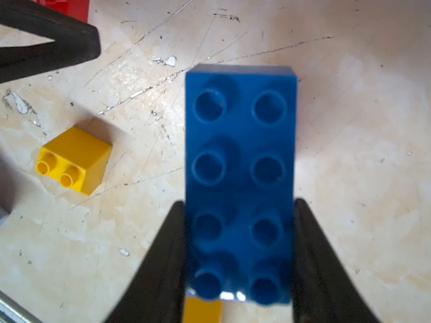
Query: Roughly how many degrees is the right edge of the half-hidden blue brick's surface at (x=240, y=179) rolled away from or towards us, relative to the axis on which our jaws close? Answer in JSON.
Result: {"direction": "towards", "degrees": 4}
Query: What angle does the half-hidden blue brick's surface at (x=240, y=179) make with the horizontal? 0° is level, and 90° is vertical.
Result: 10°
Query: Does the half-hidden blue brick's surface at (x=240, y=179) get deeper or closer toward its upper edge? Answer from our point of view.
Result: Closer
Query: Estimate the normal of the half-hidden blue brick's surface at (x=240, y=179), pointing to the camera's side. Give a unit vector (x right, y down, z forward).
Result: x=-0.13, y=0.35, z=-0.93
